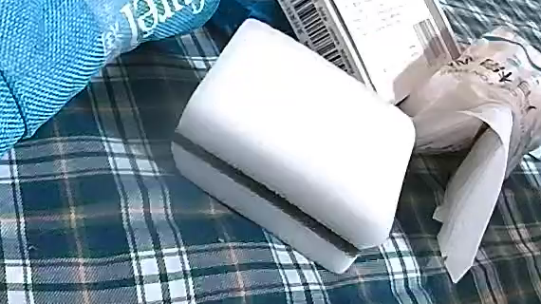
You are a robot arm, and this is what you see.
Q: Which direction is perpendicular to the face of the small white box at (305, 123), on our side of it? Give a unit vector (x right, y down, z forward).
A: [0.38, -0.53, -0.76]
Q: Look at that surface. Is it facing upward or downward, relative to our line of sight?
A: up
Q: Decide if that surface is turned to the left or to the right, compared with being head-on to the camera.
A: right
